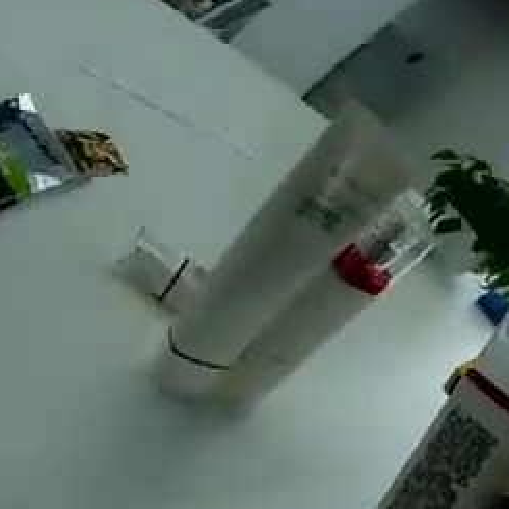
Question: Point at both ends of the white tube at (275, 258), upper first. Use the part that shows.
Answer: (391, 133) and (174, 395)

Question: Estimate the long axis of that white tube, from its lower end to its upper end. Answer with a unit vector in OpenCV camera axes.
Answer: x=0.56, y=-0.70, z=-0.44

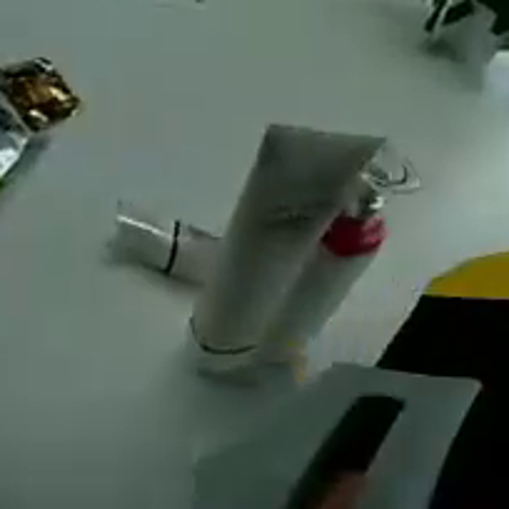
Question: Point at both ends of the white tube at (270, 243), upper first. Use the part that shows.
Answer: (340, 113) and (212, 375)

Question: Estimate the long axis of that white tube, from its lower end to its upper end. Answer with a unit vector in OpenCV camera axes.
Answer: x=0.34, y=-0.63, z=-0.70

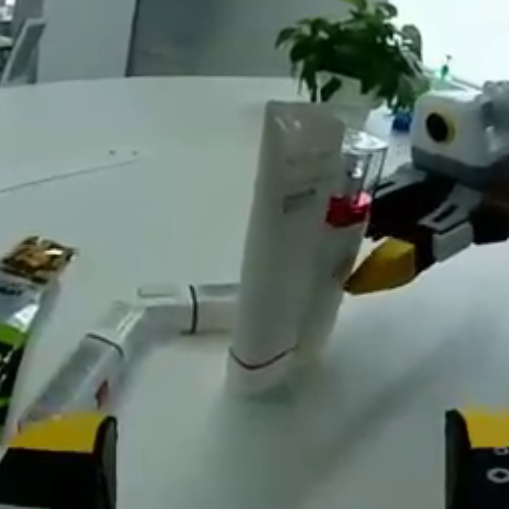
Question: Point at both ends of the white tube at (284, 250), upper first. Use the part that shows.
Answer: (316, 105) and (251, 395)

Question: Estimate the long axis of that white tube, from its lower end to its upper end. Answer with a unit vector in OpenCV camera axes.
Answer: x=0.16, y=-0.86, z=-0.49

